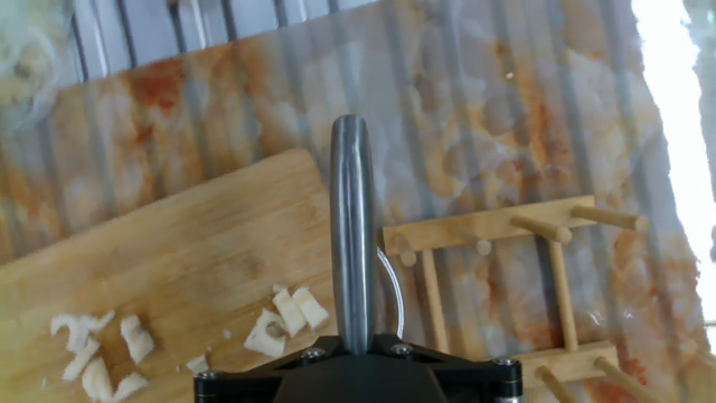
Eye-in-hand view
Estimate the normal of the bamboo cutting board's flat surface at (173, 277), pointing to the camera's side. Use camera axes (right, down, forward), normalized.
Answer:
x=-0.03, y=0.02, z=-1.00
